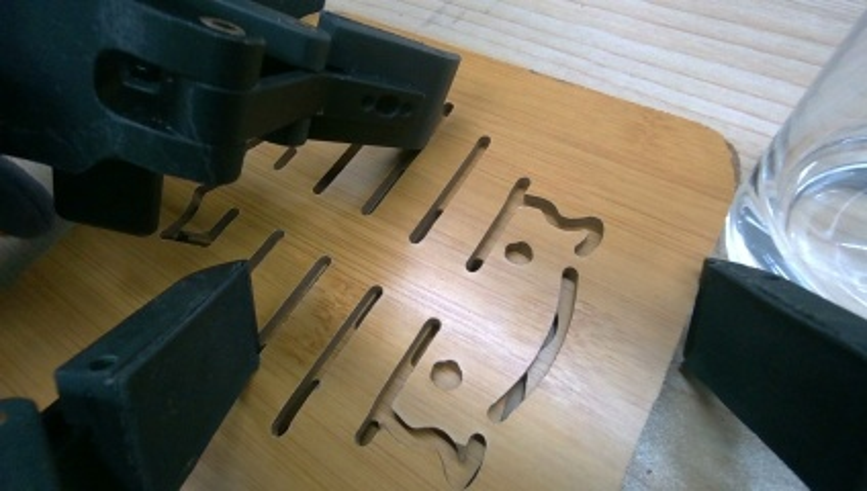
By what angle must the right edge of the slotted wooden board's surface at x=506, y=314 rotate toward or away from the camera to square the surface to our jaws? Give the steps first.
Normal (right, down, forward): x=-0.13, y=-0.44, z=-0.89
Line between the fingertips: x=1.00, y=0.01, z=0.01
Result: Turn it 8° away from the camera
